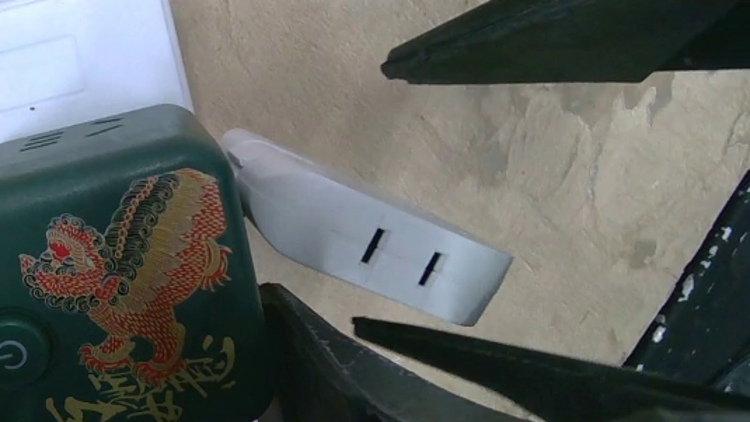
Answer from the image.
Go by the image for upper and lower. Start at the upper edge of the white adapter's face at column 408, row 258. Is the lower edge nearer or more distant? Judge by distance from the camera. More distant.
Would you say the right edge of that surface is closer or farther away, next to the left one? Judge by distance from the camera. Farther away.
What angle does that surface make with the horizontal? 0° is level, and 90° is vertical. 7°.
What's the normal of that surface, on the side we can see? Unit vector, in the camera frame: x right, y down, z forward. [0.37, 0.30, -0.88]
